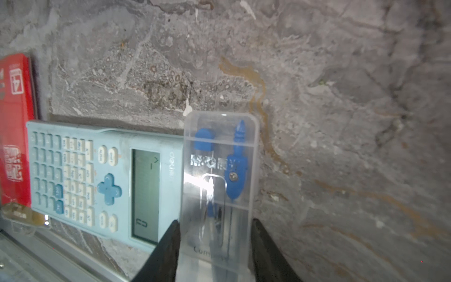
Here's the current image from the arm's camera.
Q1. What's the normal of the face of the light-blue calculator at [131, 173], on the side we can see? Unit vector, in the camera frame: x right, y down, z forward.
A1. (-0.25, 0.10, -0.96)

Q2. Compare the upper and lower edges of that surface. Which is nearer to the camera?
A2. upper

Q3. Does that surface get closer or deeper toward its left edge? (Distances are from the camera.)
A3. deeper

